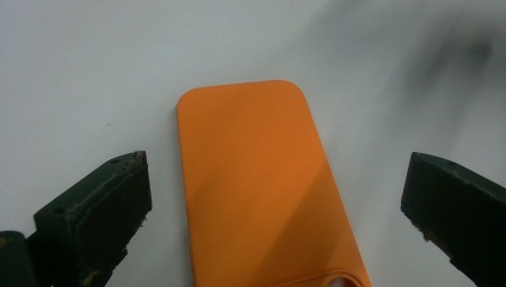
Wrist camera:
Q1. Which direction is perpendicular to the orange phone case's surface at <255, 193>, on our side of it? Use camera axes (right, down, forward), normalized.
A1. x=0.10, y=-0.43, z=-0.90

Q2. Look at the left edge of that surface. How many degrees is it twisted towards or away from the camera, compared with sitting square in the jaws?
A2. towards the camera by 6 degrees

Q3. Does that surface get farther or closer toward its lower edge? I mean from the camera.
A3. closer

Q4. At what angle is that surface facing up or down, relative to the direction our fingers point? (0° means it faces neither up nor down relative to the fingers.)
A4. up by 43 degrees

